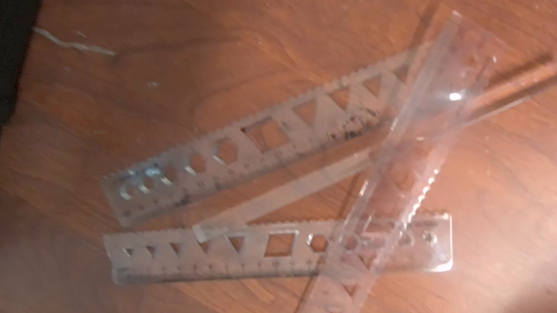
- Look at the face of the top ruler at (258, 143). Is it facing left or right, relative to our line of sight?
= left
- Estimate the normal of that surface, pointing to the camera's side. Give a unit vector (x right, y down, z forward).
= (-0.42, 0.14, -0.90)
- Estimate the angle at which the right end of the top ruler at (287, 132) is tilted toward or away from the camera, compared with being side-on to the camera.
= 30 degrees toward
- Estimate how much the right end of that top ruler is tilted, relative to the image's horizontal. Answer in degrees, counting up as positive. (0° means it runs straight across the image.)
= 23
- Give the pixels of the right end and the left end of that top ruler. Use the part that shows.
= (420, 75) and (110, 208)
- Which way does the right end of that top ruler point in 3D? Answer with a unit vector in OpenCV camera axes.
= (0.83, -0.35, -0.44)
